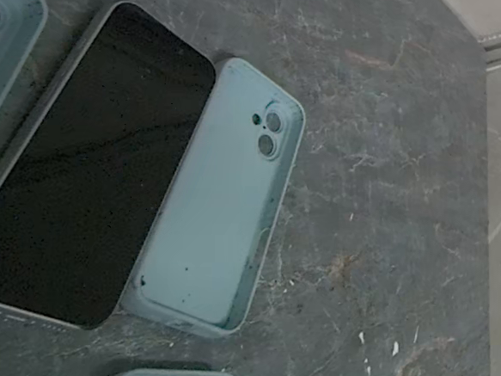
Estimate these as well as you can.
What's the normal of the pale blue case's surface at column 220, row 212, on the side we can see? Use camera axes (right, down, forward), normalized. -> [0.79, -0.18, -0.58]
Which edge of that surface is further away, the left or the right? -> right
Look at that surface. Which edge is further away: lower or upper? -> upper
